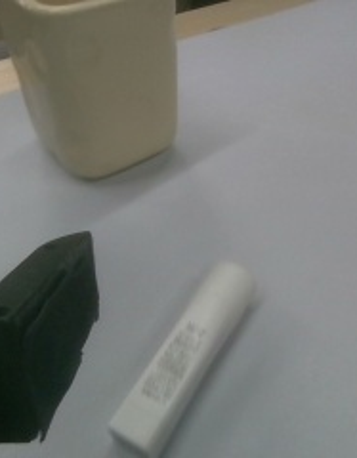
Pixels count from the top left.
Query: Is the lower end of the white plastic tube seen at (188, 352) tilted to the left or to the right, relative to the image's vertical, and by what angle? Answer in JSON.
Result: {"direction": "left", "degrees": 32}
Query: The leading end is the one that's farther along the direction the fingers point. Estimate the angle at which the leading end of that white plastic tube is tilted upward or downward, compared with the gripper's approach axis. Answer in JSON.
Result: {"direction": "up", "degrees": 30}
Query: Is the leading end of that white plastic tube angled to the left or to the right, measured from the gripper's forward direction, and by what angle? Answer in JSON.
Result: {"direction": "right", "degrees": 32}
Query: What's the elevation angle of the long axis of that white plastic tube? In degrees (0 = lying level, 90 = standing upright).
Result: 1°
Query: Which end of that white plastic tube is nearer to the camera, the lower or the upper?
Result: The lower end
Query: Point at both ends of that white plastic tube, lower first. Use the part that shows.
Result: (129, 448) and (240, 267)
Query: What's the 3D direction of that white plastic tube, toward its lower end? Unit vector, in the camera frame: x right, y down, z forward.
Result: x=-0.52, y=0.65, z=-0.56
